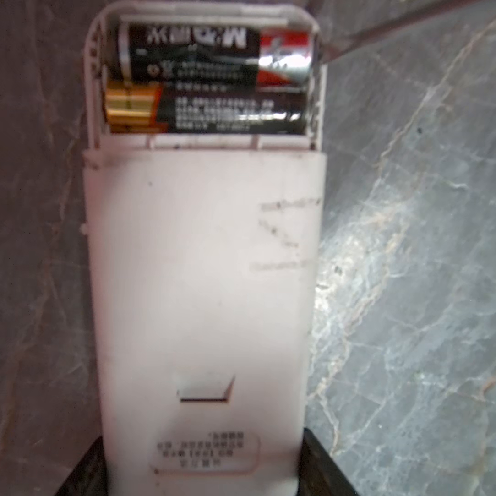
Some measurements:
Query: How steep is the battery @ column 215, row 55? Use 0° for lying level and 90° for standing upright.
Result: 2°
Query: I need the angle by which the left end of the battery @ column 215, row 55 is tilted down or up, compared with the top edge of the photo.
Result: up by 3°
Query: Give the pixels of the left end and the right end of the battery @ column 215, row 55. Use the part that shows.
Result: column 117, row 49 and column 314, row 61
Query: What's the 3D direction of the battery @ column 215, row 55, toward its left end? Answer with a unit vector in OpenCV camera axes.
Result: x=-0.98, y=-0.03, z=-0.19
